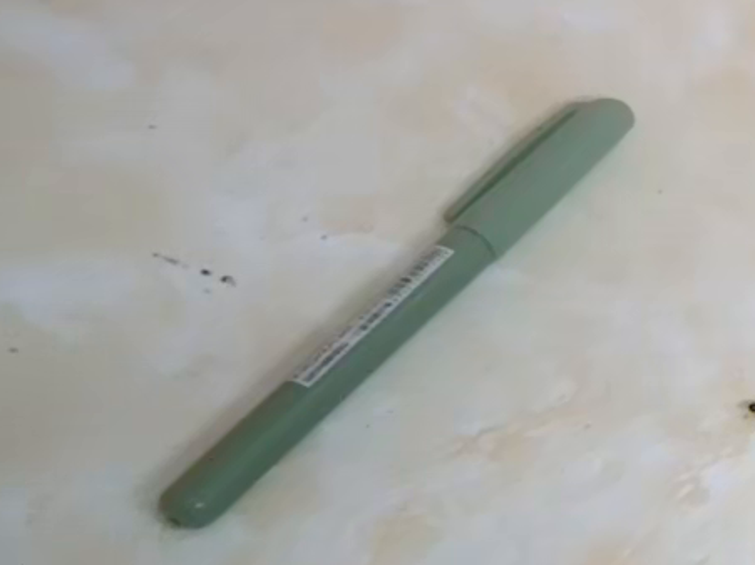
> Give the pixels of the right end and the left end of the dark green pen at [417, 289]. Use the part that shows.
[616, 96] and [175, 525]
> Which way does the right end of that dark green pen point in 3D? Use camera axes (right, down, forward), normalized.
[0.59, -0.67, 0.46]
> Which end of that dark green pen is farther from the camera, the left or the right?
the right end
